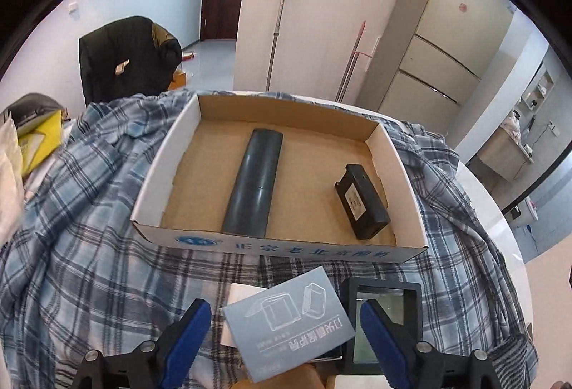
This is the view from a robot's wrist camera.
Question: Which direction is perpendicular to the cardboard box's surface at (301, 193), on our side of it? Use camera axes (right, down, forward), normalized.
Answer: [0.19, -0.59, -0.79]

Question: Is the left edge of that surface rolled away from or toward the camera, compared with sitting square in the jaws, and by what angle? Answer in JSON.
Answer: {"direction": "toward", "degrees": 10}

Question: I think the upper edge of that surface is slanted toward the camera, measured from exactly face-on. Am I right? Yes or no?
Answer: no

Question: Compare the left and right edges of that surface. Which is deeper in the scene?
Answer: the right edge

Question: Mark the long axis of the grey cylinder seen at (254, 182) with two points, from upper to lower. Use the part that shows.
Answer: (268, 129) and (243, 236)

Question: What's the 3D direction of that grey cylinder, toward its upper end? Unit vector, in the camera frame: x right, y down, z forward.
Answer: [0.09, -0.79, 0.61]

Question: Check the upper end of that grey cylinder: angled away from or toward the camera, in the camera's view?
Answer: away

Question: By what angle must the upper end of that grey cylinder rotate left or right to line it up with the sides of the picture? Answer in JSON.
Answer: {"turn": "left", "degrees": 13}

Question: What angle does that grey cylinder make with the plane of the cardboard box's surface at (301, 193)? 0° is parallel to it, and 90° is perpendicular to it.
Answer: 0 degrees

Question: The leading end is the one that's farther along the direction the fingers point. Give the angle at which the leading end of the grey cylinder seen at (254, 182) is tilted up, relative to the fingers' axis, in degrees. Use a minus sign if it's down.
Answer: 49

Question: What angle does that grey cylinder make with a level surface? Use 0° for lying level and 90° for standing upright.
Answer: 1 degree

